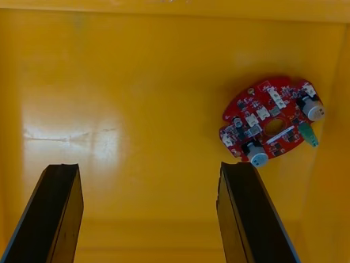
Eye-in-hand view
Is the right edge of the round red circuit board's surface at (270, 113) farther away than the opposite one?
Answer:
yes
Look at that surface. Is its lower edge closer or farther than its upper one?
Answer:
farther
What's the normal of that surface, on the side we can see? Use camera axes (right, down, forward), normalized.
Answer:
x=0.18, y=0.66, z=-0.73
